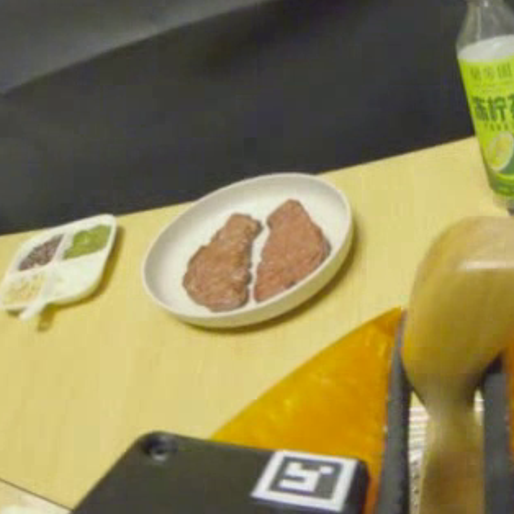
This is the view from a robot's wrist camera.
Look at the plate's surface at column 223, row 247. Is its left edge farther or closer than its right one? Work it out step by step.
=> Normal (right, down, forward): x=-0.42, y=-0.70, z=-0.58
Result: Farther
